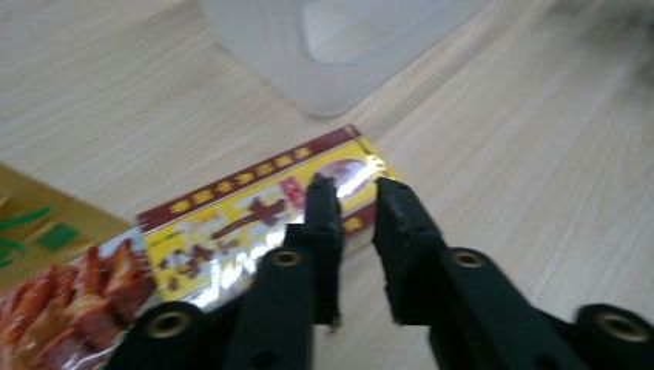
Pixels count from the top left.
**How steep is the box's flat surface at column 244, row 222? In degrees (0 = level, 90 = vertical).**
1 degree.

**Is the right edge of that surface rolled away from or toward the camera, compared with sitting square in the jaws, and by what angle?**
3 degrees away.

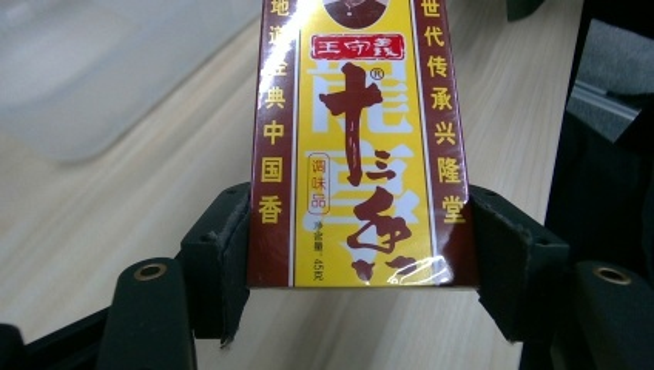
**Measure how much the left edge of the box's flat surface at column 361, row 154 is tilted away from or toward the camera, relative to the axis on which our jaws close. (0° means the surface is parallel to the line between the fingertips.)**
0 degrees.

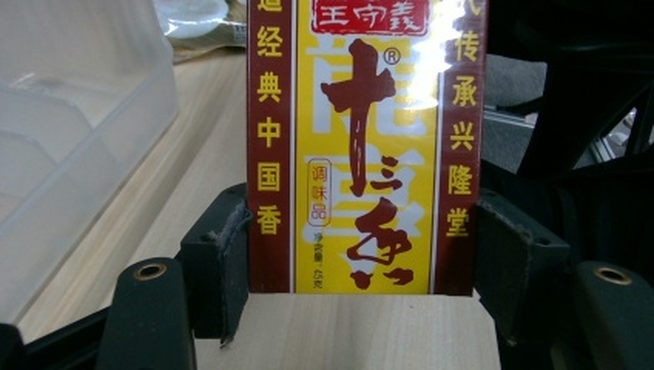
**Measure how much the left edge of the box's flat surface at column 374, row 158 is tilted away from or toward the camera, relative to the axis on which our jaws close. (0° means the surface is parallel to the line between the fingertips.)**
0 degrees.

